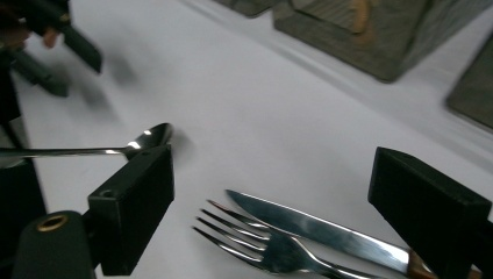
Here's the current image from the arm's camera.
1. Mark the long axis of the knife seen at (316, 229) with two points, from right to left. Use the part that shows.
(437, 273) and (224, 195)
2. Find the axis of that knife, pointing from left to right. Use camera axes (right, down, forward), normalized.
[0.90, 0.25, -0.35]
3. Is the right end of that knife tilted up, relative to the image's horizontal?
No.
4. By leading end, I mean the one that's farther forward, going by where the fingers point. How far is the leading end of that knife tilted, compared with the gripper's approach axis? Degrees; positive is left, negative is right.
65
